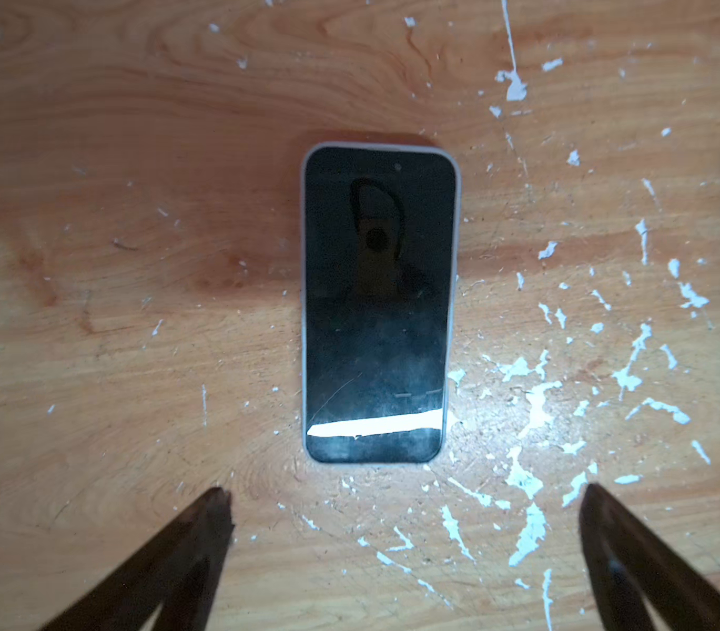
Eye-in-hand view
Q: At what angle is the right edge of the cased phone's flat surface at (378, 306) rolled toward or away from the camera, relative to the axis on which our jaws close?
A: 4° away
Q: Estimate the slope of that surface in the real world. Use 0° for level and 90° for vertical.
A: 1°
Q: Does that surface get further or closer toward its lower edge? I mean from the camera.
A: further
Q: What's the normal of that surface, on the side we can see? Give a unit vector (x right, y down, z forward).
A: (-0.03, 0.19, -0.98)
